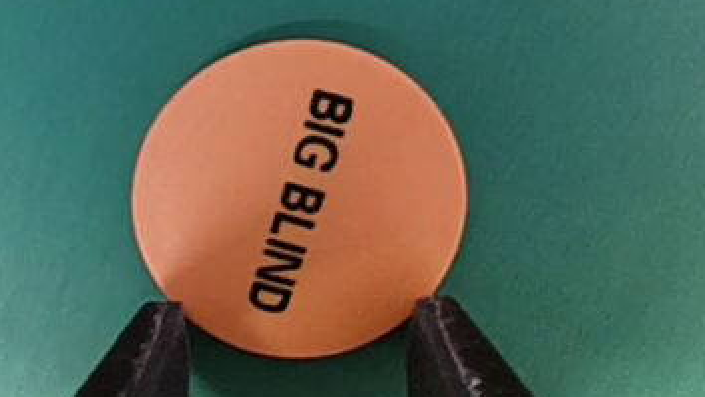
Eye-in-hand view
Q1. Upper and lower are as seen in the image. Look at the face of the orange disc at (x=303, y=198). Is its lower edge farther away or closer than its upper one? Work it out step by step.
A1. Normal (right, down, forward): [0.09, 0.23, -0.97]
Result: Farther away

